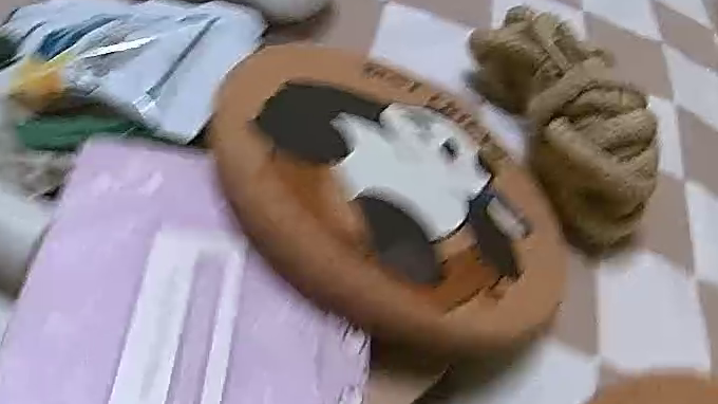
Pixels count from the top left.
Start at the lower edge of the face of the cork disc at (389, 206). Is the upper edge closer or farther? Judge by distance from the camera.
farther

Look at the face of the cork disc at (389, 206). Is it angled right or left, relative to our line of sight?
right

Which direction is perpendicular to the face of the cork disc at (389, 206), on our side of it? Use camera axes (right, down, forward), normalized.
[0.43, -0.67, -0.61]

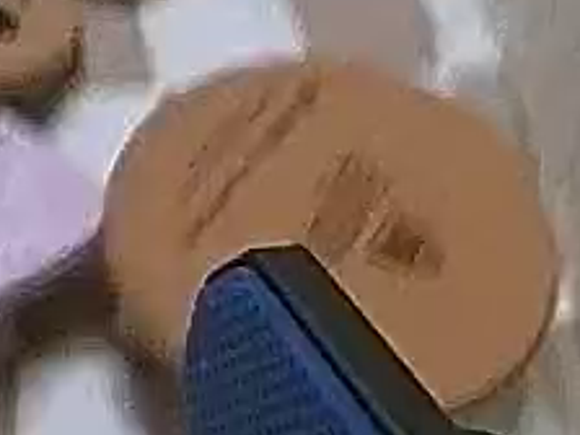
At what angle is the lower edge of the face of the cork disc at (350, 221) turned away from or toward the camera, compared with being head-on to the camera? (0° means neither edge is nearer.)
41 deg toward

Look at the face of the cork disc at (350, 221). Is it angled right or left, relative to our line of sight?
right

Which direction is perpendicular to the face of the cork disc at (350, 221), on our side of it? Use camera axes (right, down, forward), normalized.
[0.18, -0.64, -0.75]

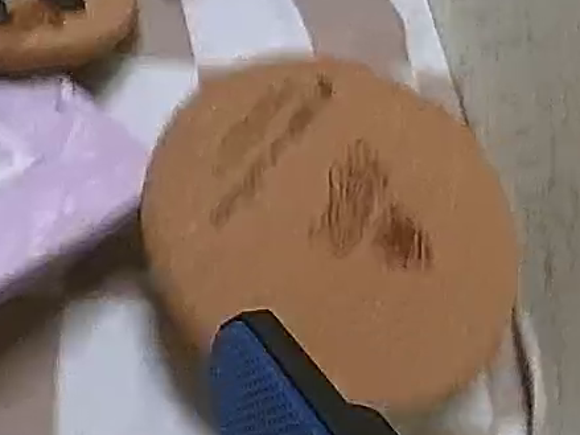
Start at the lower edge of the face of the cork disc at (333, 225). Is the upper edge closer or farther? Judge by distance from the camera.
farther

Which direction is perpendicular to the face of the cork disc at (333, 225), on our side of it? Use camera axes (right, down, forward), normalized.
[0.29, -0.51, -0.81]

